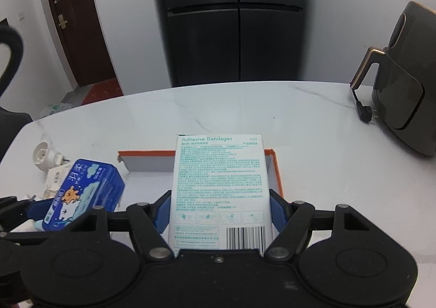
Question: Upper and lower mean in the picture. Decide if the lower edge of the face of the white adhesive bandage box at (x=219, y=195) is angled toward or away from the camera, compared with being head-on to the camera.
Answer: toward the camera

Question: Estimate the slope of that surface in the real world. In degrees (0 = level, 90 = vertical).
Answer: 10°

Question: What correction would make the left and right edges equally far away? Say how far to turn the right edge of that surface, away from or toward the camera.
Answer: turn it away from the camera by 2°

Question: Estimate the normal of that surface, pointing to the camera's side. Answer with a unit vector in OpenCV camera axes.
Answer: x=-0.03, y=-0.50, z=-0.87

